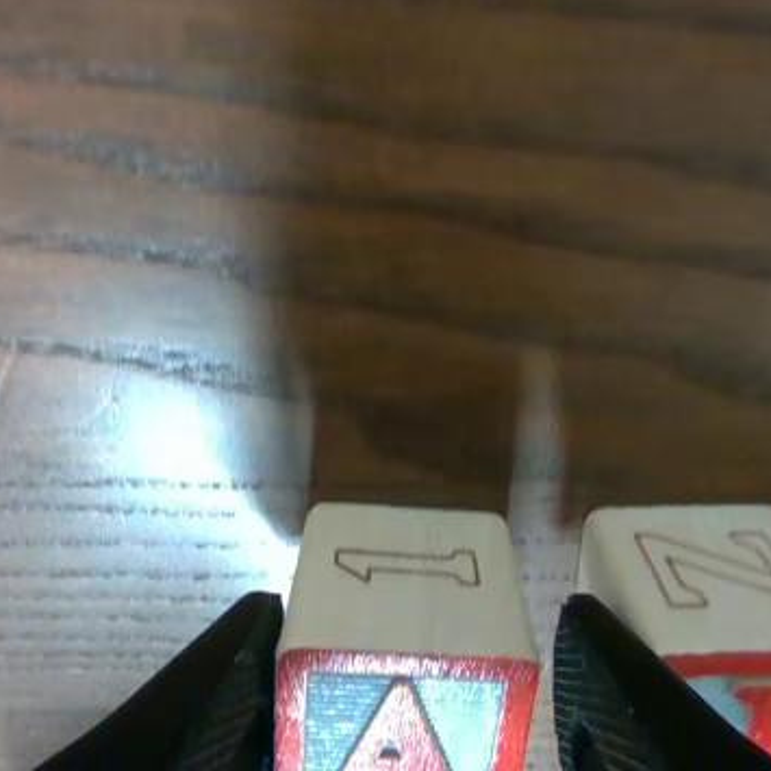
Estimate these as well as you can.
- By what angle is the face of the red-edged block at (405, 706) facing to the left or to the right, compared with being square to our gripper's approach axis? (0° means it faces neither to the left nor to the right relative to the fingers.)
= right by 1°
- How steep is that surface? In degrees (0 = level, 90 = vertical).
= 4°
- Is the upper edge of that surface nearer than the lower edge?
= yes
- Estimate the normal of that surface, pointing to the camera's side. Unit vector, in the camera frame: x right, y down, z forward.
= [-0.02, 0.31, -0.95]
